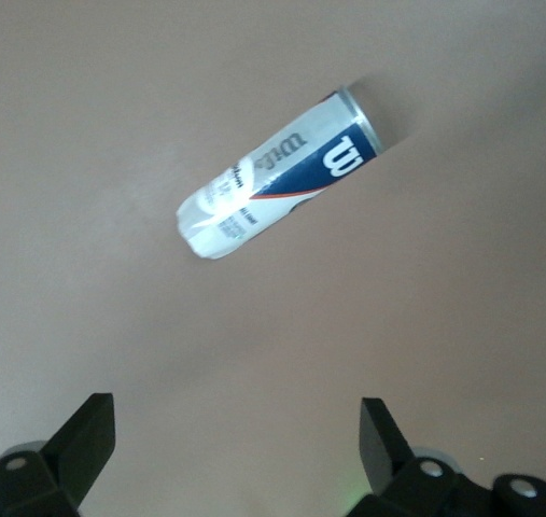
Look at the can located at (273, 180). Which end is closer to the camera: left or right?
The right end
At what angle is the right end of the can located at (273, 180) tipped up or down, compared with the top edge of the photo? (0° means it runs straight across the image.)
36° up
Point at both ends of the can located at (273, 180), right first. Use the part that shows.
(364, 113) and (188, 243)
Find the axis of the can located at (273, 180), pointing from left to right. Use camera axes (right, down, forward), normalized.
(0.80, -0.54, -0.27)
